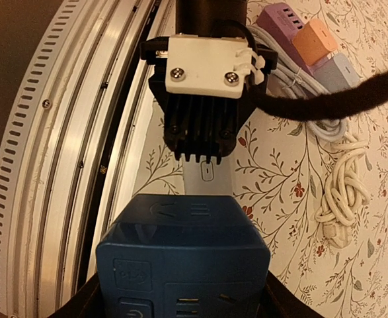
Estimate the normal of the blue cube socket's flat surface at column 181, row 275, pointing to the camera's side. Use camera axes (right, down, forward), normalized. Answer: x=0.05, y=0.07, z=-1.00
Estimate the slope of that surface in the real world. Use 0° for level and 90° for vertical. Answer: 12°
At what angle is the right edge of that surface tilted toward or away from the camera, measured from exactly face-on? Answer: 0°
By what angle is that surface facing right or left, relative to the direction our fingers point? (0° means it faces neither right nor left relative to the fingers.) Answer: 1° left
